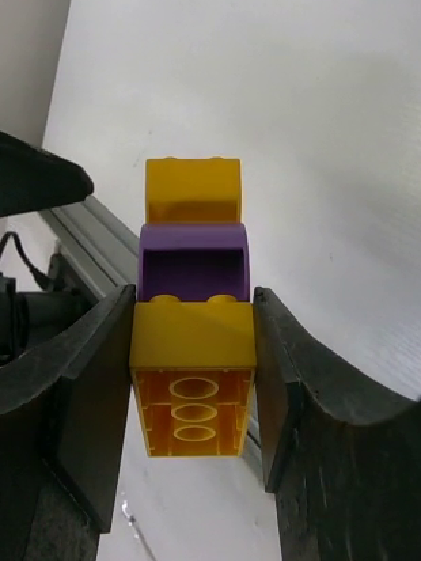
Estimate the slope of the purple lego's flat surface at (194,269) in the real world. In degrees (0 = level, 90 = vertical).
56 degrees
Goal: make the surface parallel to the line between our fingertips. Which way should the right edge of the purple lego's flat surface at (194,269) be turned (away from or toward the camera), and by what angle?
turn it 4 degrees toward the camera
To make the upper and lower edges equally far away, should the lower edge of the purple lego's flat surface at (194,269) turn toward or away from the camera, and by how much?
turn it 8 degrees away from the camera
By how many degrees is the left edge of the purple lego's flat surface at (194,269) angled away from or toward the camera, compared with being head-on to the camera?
1 degree toward the camera
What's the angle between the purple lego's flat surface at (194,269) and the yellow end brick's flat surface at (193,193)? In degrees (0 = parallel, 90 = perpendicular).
7 degrees
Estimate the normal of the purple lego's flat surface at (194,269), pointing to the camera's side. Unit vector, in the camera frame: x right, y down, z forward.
x=0.05, y=-0.12, z=-0.99
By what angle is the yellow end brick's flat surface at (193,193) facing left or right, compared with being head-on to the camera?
2 degrees right
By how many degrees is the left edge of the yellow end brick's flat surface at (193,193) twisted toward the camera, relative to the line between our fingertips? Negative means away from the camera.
5
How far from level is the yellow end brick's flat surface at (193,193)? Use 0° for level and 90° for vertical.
57 degrees
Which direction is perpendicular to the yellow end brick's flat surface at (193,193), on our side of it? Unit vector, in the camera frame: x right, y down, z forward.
x=0.07, y=0.00, z=-1.00
